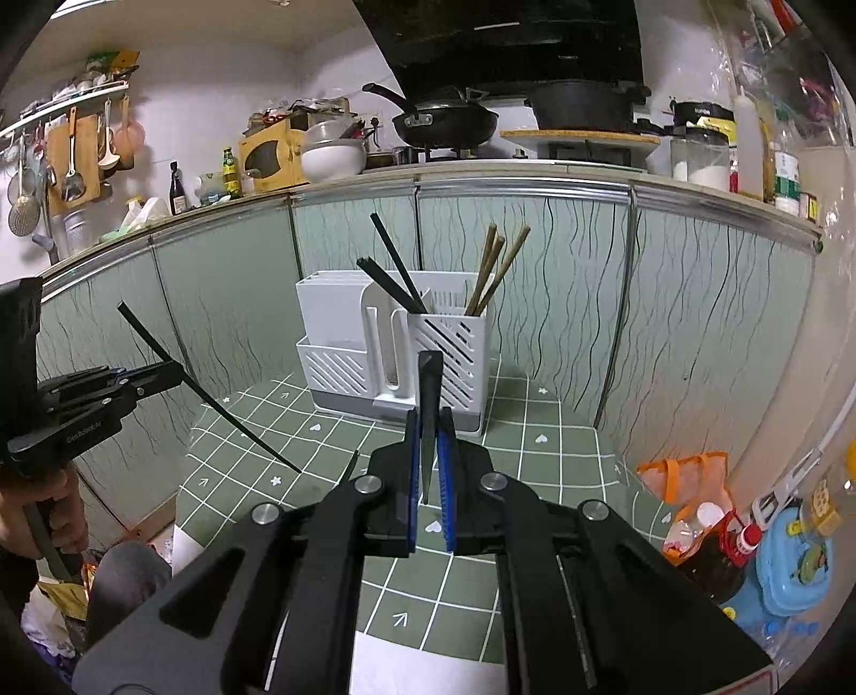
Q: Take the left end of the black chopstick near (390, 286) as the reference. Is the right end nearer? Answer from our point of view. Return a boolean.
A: False
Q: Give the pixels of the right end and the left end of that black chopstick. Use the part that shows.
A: (421, 316) and (359, 256)
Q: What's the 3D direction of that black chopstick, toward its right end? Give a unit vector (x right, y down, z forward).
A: (0.55, 0.48, 0.68)
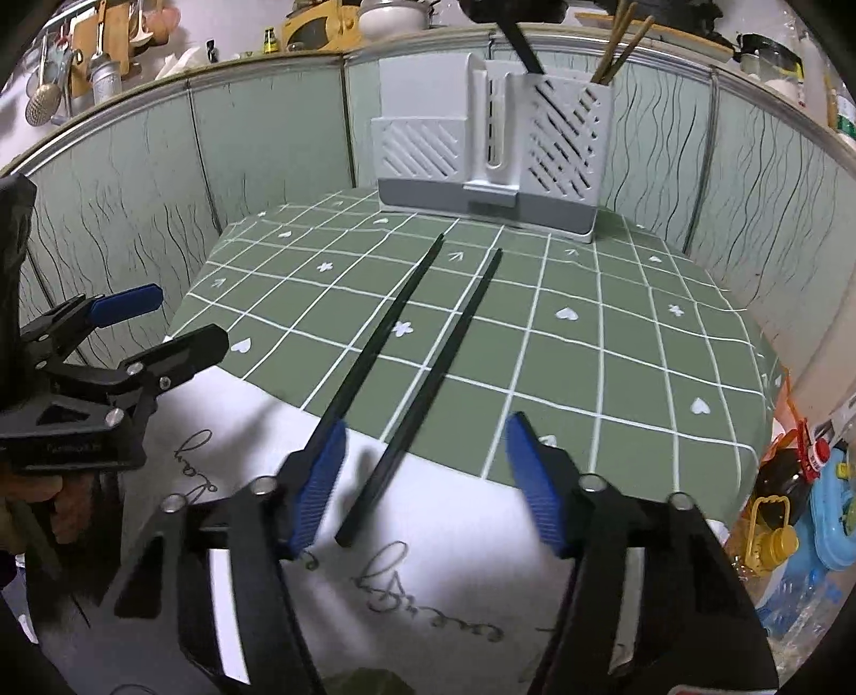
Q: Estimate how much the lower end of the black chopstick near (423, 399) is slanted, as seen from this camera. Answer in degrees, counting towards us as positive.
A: 44
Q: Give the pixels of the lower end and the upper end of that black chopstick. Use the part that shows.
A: (342, 546) and (501, 249)
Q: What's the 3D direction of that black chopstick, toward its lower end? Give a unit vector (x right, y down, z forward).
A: (-0.38, 0.65, -0.66)
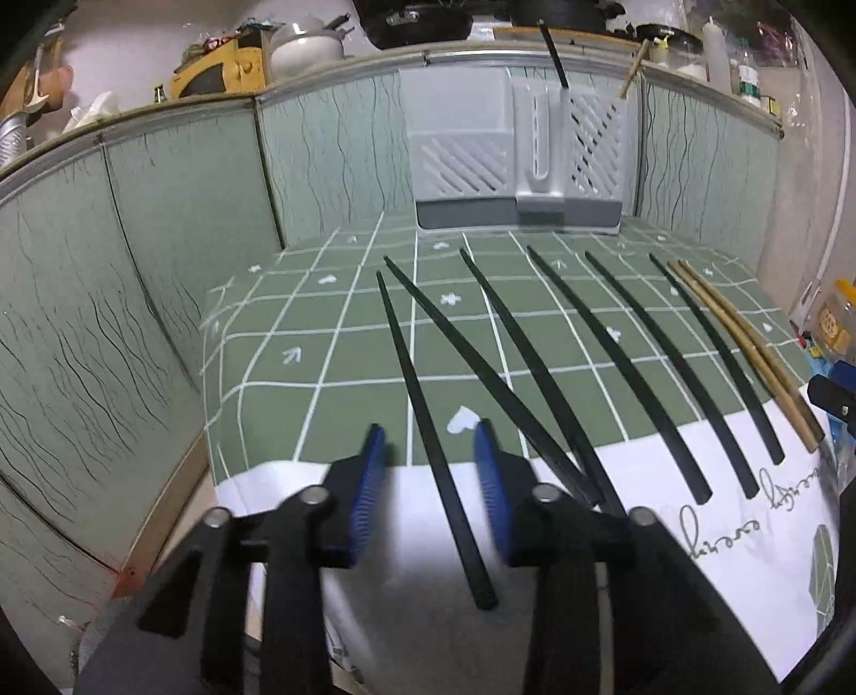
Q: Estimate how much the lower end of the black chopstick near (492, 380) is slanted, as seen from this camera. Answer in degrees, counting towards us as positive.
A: 47
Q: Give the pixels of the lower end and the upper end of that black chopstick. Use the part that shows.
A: (594, 507) and (384, 257)
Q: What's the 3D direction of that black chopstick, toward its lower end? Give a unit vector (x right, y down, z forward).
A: (0.40, 0.55, -0.73)
